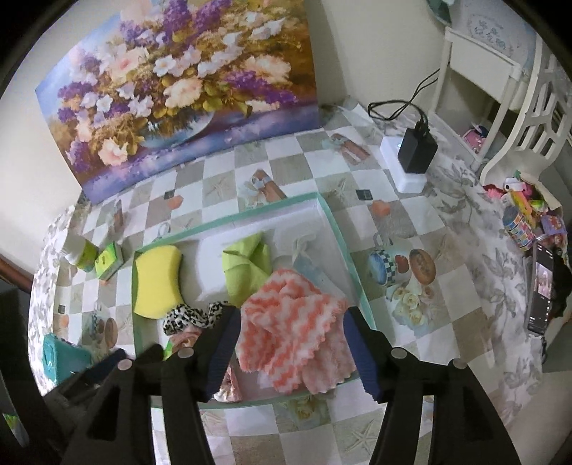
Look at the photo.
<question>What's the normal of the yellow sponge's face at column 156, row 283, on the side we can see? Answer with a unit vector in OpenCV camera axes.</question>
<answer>[-0.10, -0.47, -0.88]</answer>
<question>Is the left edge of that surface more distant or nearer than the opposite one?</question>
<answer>More distant</answer>
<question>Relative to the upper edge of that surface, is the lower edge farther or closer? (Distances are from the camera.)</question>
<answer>Closer</answer>
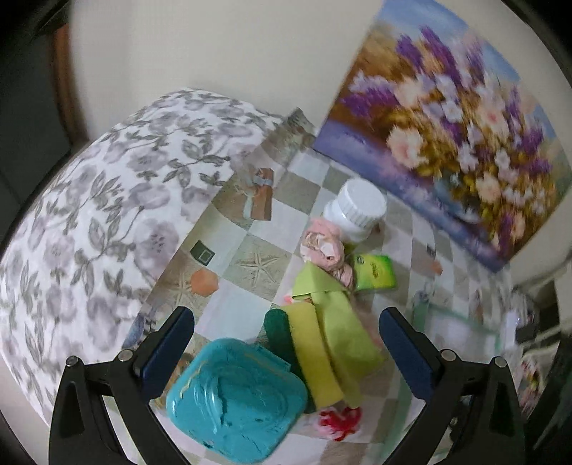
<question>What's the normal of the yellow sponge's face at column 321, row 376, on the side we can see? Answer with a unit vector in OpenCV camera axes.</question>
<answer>[0.26, -0.60, -0.75]</answer>
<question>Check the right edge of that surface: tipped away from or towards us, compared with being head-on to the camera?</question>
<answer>Away</answer>
